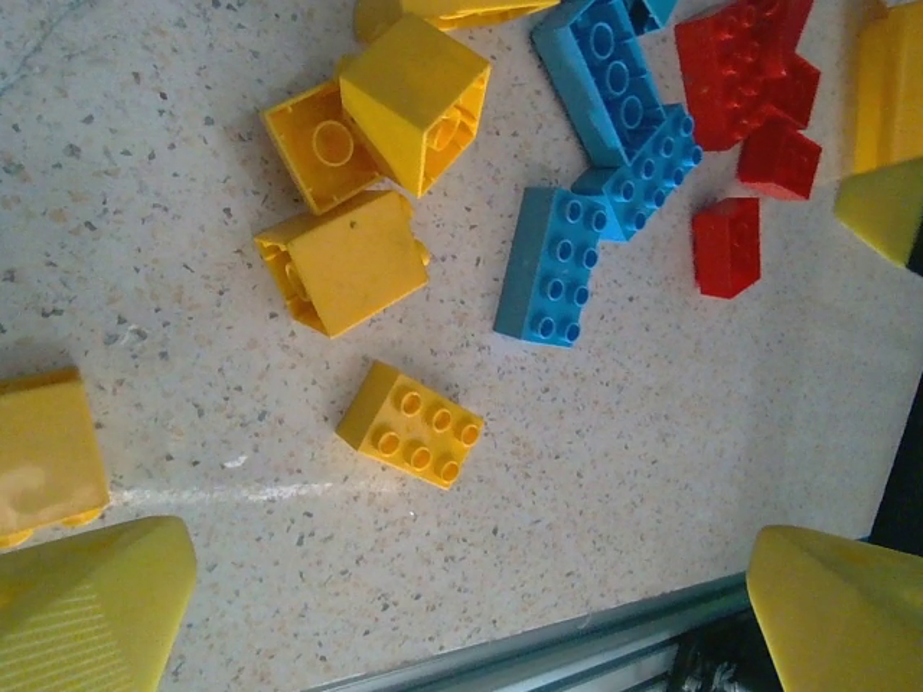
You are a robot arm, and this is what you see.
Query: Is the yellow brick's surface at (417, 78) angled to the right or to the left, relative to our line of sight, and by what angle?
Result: right by 3 degrees
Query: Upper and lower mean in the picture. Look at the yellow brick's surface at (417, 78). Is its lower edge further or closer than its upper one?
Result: closer
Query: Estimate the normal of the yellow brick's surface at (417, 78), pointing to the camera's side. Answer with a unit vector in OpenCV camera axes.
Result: x=0.10, y=-0.30, z=-0.95
